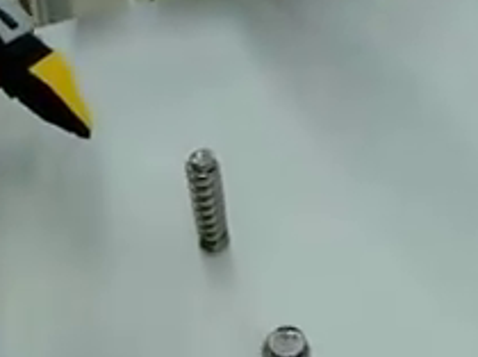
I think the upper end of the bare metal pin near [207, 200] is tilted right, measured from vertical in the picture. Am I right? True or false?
False.
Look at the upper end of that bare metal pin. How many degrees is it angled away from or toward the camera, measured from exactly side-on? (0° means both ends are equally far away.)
Toward by 43 degrees.
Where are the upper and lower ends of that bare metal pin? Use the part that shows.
[200, 149] and [216, 251]
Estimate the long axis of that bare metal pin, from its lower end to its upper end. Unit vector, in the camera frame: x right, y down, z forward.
(-0.07, -0.76, -0.64)
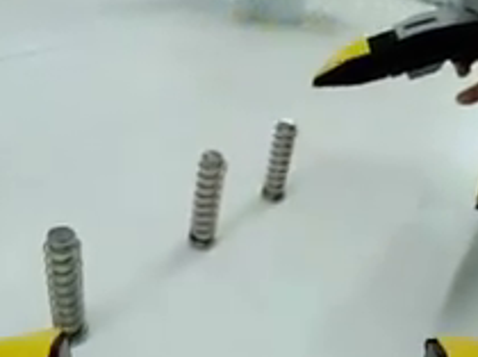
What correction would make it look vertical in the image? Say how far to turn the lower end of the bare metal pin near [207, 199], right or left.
Turn it right by 8 degrees.
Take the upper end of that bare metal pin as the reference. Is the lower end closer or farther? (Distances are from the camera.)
Farther.
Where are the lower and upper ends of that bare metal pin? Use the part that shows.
[200, 248] and [214, 151]
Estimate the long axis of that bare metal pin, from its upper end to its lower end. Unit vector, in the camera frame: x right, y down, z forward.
(-0.15, 0.85, 0.50)
